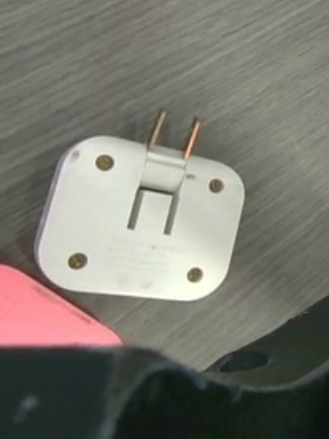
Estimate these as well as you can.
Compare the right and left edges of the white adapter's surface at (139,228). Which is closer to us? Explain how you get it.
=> Normal (right, down, forward): [0.23, 0.04, -0.97]
Result: left
